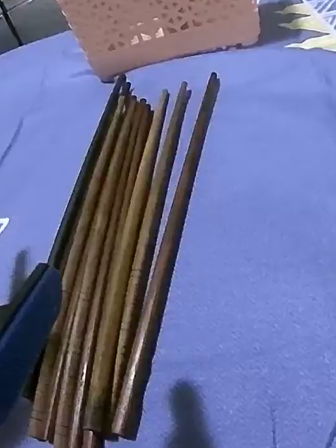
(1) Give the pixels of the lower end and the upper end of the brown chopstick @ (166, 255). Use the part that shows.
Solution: (120, 436) and (214, 73)
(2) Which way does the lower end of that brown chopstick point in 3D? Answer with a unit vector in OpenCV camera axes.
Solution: x=-0.22, y=0.82, z=-0.52
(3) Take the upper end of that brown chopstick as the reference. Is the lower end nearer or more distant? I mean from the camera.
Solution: Nearer.
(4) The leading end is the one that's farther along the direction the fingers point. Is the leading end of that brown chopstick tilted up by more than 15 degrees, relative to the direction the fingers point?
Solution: Yep.
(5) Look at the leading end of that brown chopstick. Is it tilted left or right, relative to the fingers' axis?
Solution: Right.
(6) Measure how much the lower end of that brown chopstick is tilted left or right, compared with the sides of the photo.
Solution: 14 degrees left.
